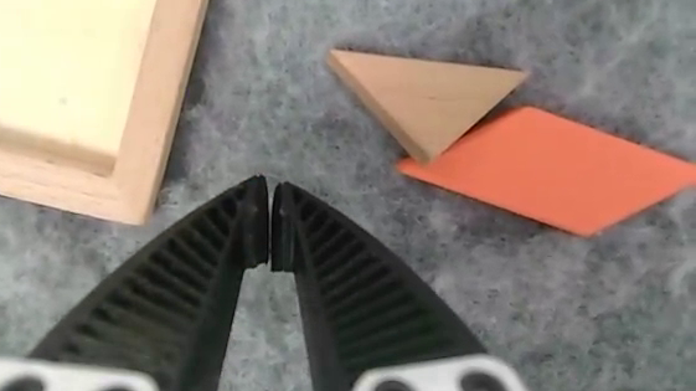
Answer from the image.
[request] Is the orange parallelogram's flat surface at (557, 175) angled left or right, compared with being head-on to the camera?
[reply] Right
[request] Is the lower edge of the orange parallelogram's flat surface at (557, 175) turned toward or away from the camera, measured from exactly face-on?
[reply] Away from the camera
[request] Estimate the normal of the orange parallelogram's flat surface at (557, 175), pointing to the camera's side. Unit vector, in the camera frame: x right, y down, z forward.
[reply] x=0.13, y=0.26, z=-0.96
